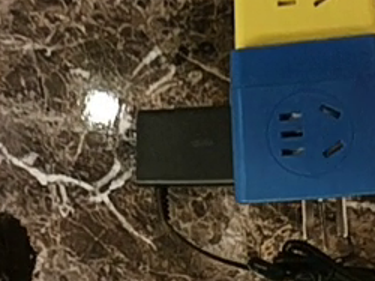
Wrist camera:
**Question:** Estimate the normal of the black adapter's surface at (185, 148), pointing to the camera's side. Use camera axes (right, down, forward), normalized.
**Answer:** [-0.36, -0.09, -0.93]

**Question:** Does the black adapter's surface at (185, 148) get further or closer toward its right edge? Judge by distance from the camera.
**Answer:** Closer.

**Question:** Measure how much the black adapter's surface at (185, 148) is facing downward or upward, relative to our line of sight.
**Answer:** Upward by 5°.

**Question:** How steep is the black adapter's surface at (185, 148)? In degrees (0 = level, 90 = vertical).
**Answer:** 2°.

